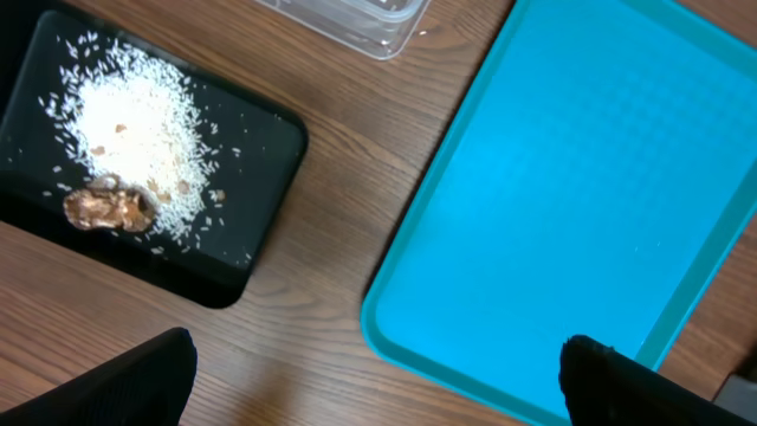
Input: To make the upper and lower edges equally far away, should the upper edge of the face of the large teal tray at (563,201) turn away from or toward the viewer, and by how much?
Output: Turn it away from the viewer by 8°.
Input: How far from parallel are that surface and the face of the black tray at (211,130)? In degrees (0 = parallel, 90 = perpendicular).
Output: 1°.
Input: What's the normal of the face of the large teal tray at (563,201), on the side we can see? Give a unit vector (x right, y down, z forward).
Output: (0.04, 0.14, -0.99)
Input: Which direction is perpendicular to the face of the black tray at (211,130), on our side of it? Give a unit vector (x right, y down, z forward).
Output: (0.06, 0.15, -0.99)
